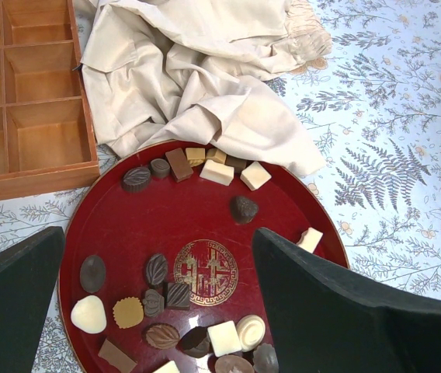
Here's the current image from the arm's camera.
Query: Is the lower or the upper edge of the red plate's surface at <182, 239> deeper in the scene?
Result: the upper edge
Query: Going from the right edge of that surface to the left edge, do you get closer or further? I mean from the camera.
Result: closer
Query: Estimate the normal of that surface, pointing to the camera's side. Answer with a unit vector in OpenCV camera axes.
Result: (0.27, -0.39, -0.88)
